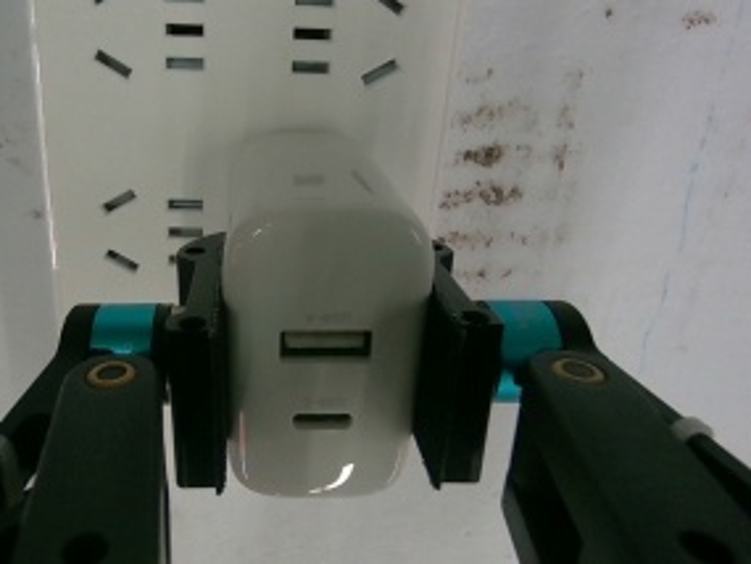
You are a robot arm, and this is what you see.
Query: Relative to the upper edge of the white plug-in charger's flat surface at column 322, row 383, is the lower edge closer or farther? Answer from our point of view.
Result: farther
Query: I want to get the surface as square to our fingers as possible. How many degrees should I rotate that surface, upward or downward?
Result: turn it upward by 2°
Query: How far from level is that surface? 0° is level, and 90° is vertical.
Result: 1°
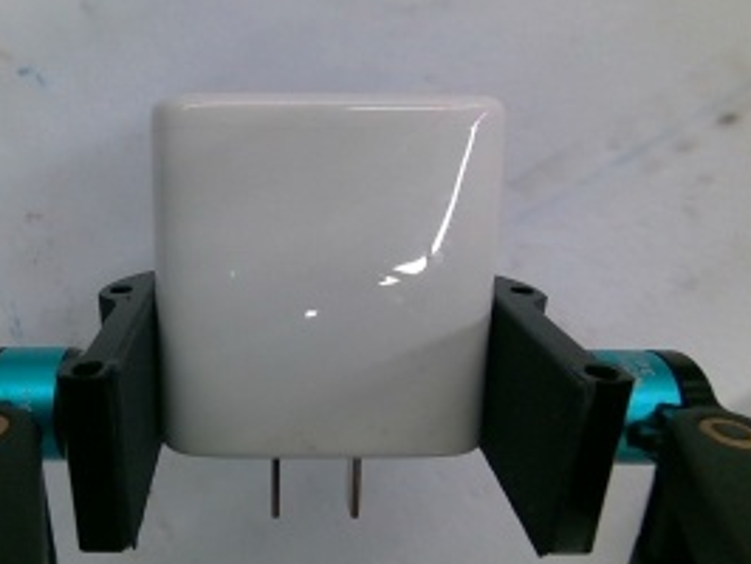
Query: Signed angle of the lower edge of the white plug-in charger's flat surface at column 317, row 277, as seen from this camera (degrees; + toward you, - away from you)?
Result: -8
